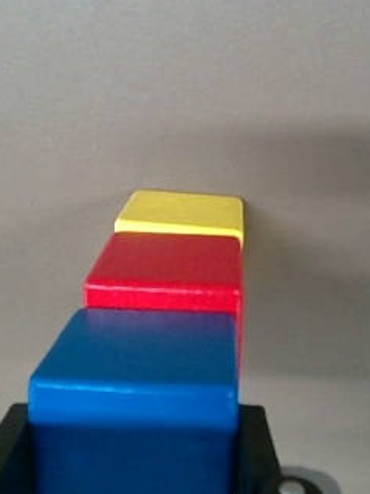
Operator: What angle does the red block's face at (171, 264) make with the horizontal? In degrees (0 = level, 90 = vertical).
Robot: 90 deg.
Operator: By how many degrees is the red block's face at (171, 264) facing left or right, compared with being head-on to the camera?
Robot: Right by 5 deg.
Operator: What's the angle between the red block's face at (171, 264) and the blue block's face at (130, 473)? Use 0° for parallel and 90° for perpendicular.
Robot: 81 deg.
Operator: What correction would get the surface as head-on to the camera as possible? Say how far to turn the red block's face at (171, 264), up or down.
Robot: Turn it down by 69 deg.
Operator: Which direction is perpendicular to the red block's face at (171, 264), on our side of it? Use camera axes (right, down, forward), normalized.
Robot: (0.04, -0.94, -0.34)
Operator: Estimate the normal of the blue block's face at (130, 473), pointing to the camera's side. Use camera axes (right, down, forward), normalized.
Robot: (-0.03, 0.19, -0.98)
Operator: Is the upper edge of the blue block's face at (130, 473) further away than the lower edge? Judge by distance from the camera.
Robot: No.
